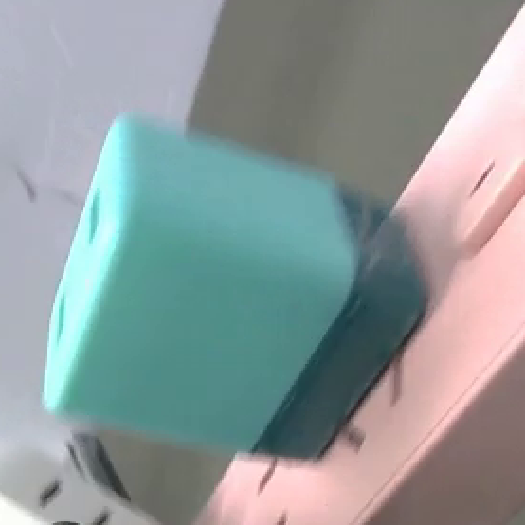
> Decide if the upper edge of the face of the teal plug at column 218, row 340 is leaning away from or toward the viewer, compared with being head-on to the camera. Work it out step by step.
Normal (right, down, forward): (0.09, 0.53, -0.84)
Result: toward the viewer
